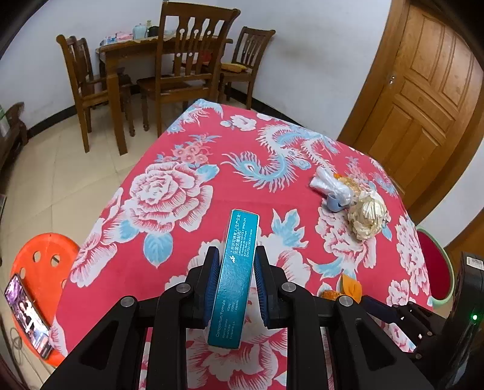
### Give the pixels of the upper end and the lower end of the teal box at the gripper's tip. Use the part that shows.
(x=246, y=210) and (x=223, y=348)

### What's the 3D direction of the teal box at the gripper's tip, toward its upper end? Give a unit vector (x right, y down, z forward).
x=0.14, y=-0.79, z=0.60

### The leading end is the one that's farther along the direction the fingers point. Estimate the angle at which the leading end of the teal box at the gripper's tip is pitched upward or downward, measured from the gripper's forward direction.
40 degrees up

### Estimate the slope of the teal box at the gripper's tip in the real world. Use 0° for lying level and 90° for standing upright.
6 degrees

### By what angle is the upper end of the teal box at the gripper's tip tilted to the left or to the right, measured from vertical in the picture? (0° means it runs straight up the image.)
9 degrees right

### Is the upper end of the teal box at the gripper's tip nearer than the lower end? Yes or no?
No

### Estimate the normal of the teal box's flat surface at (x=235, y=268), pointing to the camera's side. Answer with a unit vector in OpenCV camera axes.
x=0.21, y=-0.57, z=-0.79

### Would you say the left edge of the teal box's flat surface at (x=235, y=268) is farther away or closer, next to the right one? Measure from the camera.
Closer

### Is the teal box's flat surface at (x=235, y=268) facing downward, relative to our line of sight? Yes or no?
No

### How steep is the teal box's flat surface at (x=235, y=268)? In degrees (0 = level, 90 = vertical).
6 degrees

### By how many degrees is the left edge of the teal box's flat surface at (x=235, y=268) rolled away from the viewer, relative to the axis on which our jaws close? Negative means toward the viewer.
-11

